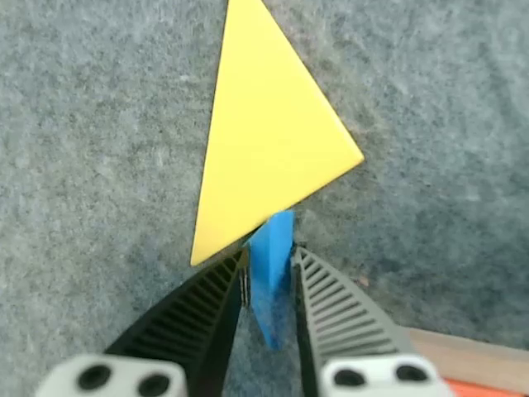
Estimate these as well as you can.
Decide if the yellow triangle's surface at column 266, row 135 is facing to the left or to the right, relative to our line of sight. Left.
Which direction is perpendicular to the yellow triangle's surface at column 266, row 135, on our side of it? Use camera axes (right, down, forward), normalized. (-0.29, 0.19, -0.94)
